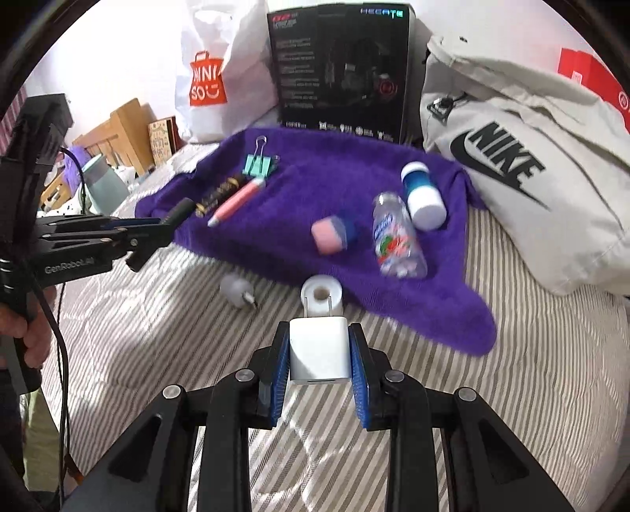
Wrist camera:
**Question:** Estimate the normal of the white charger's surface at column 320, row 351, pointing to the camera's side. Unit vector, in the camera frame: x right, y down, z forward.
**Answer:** x=-0.10, y=-0.52, z=-0.85

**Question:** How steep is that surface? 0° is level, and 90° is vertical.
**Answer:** 6°.

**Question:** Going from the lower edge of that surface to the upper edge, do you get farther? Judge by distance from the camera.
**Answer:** Yes.

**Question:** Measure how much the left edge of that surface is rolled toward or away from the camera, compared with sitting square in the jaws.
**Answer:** Away by 5°.

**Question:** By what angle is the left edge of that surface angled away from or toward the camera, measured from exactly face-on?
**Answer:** Away by 5°.

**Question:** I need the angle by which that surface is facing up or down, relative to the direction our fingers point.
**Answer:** Up by 43°.

